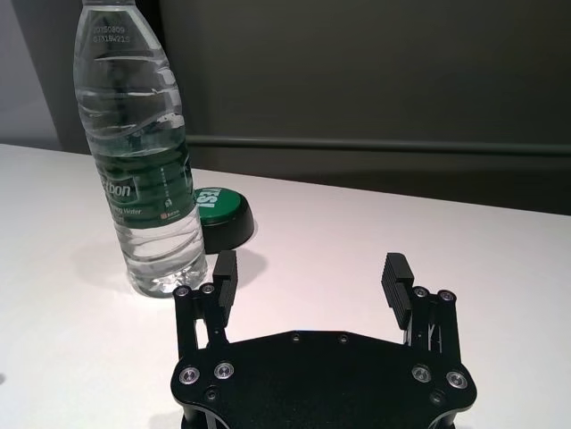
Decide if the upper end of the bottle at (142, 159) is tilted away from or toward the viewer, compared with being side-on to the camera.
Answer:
toward
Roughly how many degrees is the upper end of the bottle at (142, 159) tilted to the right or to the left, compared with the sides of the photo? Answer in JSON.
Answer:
{"direction": "left", "degrees": 12}
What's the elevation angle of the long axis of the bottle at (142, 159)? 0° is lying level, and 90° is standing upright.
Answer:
87°
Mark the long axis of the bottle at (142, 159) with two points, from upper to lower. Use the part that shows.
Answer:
(110, 0) and (170, 294)
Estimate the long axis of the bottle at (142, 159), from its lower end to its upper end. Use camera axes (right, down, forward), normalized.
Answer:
[-0.01, -0.89, -0.46]
